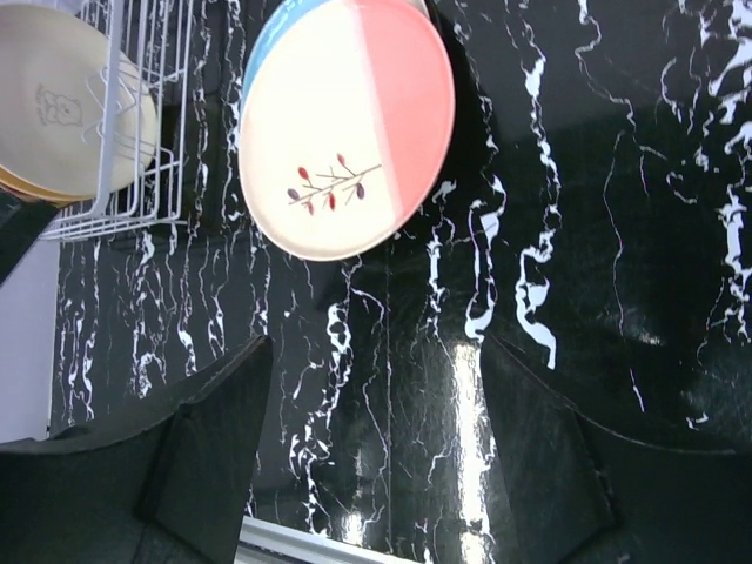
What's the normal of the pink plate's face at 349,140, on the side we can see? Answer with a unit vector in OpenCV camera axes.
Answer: x=-0.54, y=-0.06, z=-0.84
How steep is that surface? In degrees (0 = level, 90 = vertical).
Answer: 2 deg
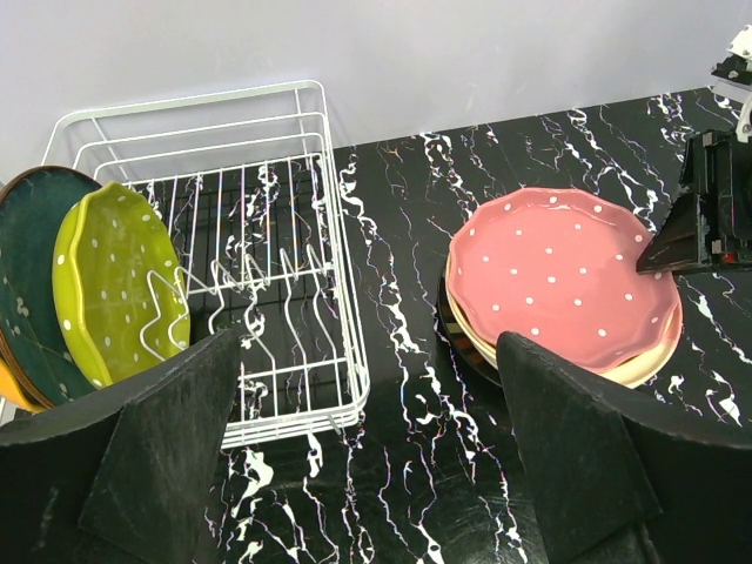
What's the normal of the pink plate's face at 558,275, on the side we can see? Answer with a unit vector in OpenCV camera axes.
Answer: x=-0.04, y=-0.53, z=-0.84
